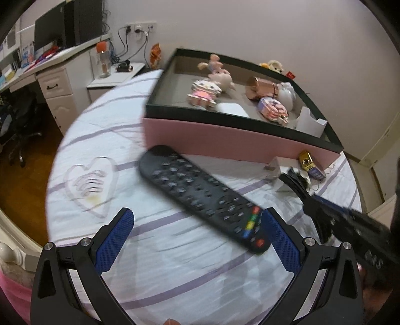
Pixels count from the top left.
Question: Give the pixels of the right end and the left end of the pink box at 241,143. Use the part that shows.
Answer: 339,158 and 141,136

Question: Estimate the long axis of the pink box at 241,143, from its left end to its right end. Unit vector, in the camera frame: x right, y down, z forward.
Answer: x=0.99, y=0.06, z=0.09

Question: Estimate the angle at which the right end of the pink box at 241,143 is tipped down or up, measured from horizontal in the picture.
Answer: 6 degrees down.

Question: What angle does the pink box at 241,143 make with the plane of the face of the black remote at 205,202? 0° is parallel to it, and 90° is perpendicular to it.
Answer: 6 degrees.

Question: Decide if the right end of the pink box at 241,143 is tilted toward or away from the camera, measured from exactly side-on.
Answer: Away.

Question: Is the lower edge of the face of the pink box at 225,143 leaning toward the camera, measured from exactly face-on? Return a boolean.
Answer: False

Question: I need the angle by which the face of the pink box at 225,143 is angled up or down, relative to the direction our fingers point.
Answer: 37 degrees down.

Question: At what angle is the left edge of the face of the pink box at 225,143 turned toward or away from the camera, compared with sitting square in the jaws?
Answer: 1 degree away.

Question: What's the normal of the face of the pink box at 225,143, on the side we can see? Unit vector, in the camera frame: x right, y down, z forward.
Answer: x=0.00, y=0.79, z=-0.61

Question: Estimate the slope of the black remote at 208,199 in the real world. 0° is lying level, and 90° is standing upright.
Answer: 2 degrees.

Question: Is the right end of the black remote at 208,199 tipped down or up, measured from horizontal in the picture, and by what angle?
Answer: 35 degrees down.

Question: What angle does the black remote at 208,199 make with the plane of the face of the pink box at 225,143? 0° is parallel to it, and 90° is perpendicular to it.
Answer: 33 degrees.

